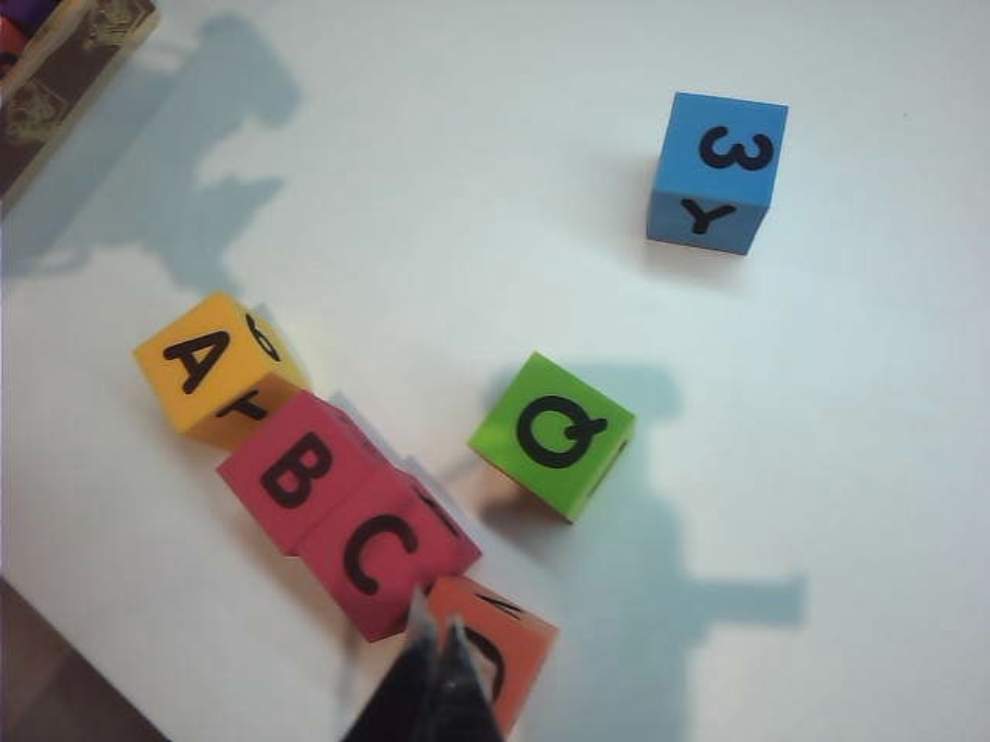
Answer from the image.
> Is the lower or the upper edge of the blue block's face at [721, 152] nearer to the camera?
lower
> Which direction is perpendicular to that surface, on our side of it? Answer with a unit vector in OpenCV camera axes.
x=-0.16, y=-0.25, z=-0.95
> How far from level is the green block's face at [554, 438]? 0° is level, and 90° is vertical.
0°
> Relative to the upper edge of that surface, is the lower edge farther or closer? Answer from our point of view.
closer
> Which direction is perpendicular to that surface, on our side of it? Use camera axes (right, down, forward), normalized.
x=-0.15, y=-0.26, z=-0.95
